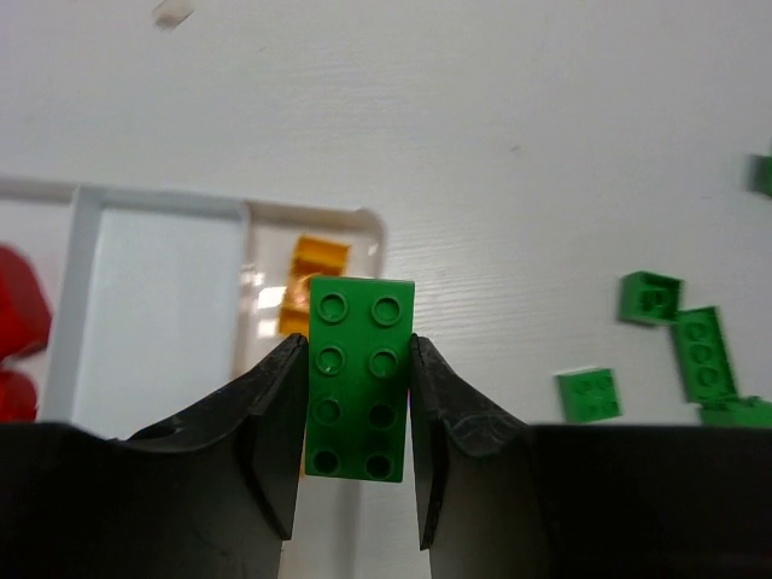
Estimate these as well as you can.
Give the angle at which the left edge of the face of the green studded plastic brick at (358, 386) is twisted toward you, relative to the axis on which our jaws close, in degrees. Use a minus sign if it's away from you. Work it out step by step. Normal (right, down, forward): (0.04, 0.04, -1.00)
Line between the fingertips: (1.00, 0.00, 0.01)
Result: 2
